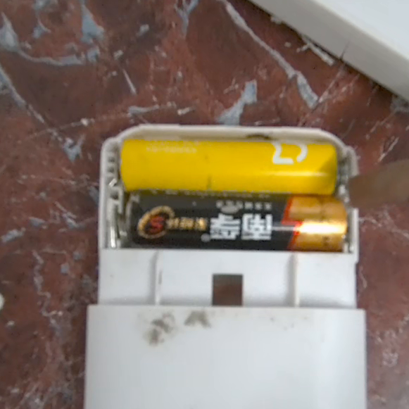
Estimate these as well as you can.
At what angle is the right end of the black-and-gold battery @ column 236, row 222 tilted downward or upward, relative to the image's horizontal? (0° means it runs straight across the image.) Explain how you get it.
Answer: Ends: right column 347, row 225; left column 126, row 220
Result: Downward by 1°
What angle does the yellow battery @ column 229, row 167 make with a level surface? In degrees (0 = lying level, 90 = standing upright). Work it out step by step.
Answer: Ends: right column 338, row 169; left column 120, row 165
Axis, left to right (right, down, forward): (1.00, 0.01, -0.05)
Up: (0.00, -0.23, -0.97)
Result: 3°
